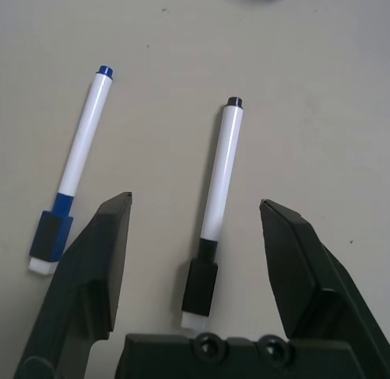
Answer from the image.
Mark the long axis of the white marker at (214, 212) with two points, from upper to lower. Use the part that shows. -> (234, 97) and (192, 329)
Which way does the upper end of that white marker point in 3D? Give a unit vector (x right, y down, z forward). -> x=0.18, y=-0.97, z=0.16
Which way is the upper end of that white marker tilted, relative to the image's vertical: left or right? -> right
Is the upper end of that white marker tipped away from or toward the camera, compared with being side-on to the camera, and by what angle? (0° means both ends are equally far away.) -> away from the camera by 7°
